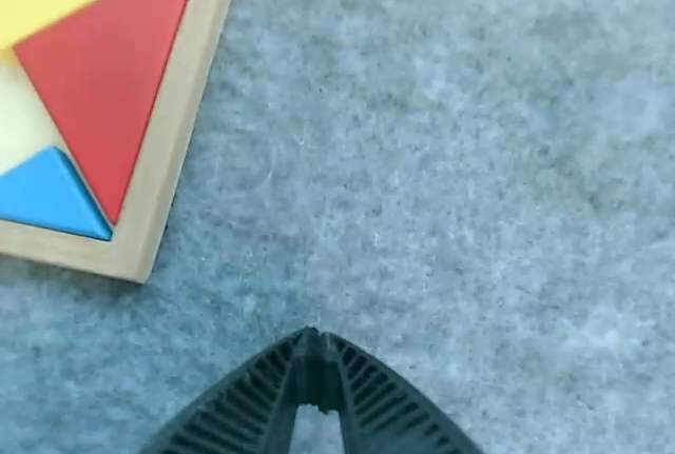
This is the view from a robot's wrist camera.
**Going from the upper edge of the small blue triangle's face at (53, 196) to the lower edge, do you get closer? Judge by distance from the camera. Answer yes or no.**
yes

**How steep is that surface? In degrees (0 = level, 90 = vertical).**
1 deg

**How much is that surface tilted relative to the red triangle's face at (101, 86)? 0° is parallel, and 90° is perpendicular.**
1 deg

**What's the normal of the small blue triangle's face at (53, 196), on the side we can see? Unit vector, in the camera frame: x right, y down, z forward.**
(-0.03, -0.23, -0.97)

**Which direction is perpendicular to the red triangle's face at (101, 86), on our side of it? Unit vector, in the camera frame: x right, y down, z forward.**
(-0.01, -0.24, -0.97)

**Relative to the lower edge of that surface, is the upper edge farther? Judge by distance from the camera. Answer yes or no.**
yes

